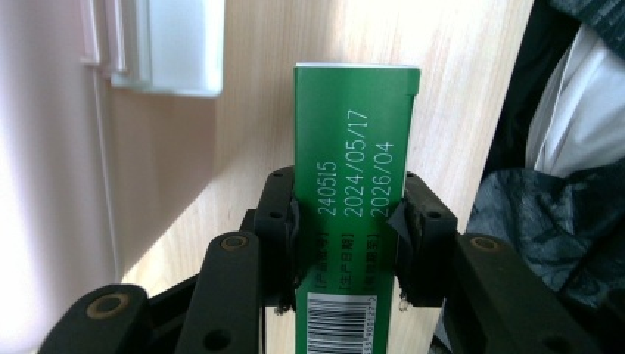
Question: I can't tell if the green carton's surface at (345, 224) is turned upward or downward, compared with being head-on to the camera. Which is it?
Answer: down

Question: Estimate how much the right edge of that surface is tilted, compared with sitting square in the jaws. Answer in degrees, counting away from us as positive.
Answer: -2

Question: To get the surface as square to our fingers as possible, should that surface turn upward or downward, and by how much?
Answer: turn it down by 3 deg

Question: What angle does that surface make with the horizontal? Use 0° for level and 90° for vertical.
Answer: 3 deg

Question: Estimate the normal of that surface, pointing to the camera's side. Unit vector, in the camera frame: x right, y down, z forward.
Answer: [-0.03, 0.26, -0.96]

